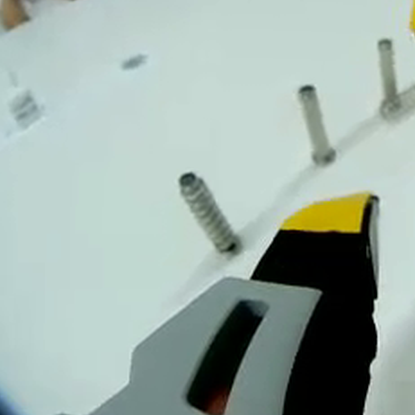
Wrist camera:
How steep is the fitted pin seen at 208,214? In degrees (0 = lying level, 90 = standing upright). 88 degrees
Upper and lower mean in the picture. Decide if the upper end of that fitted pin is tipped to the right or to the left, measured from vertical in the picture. to the left
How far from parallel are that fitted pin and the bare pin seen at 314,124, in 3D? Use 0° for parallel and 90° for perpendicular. 1 degree
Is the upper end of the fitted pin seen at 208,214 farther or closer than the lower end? closer
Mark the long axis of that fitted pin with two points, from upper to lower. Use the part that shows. 185,173 and 233,253
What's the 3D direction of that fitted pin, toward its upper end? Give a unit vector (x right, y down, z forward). x=-0.36, y=-0.65, z=-0.66
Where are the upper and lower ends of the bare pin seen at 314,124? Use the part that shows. 305,85 and 325,164
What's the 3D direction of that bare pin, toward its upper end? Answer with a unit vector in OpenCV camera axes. x=-0.37, y=-0.64, z=-0.67
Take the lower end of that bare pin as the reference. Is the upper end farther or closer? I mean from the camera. closer
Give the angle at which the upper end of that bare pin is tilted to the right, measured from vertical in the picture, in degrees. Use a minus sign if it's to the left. -15
